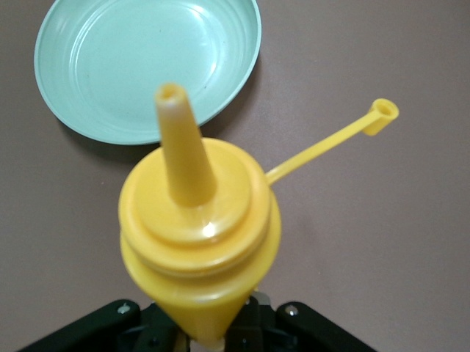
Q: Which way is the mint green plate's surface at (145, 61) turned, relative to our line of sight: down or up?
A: up
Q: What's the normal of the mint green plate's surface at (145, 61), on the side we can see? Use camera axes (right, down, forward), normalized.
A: [-0.07, -0.26, -0.96]
